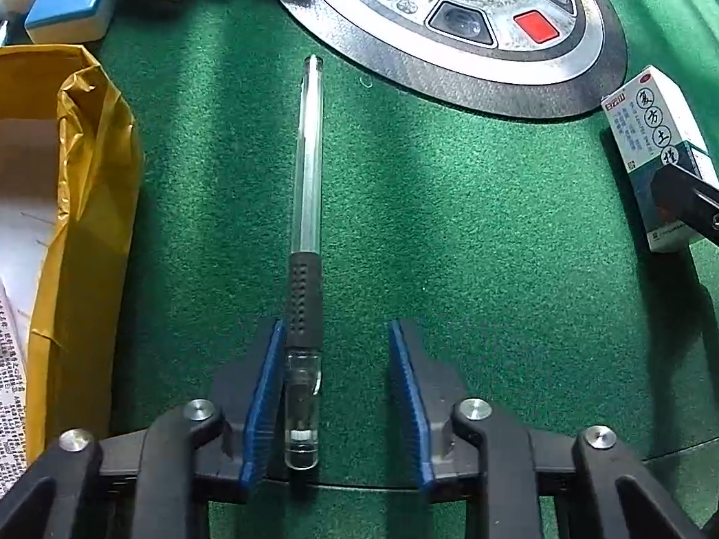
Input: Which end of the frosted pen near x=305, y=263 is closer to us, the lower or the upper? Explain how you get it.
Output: Ends: upper x=313, y=55; lower x=301, y=470
Axis, lower to upper (right, down, forward): x=-0.02, y=-0.95, z=0.30
Result: the lower end
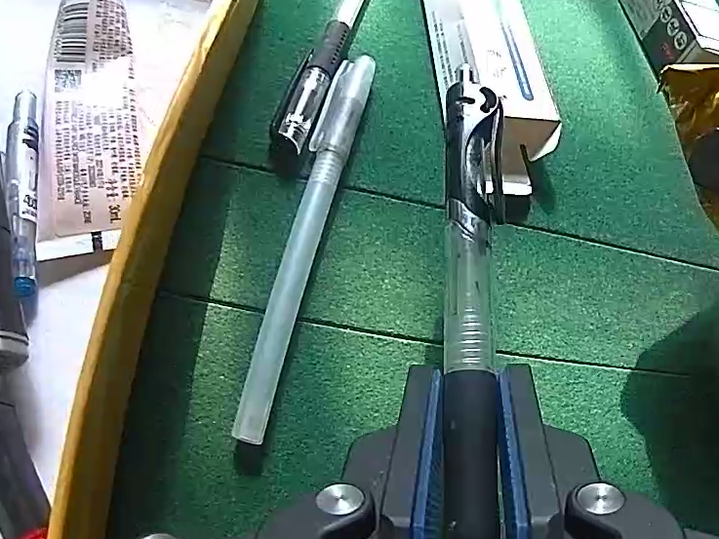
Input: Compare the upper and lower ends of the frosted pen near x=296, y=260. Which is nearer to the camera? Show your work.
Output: Ends: lower x=242, y=468; upper x=364, y=55
Axis, upper to lower (right, down, forward): x=-0.21, y=0.87, z=-0.45
Result: the lower end
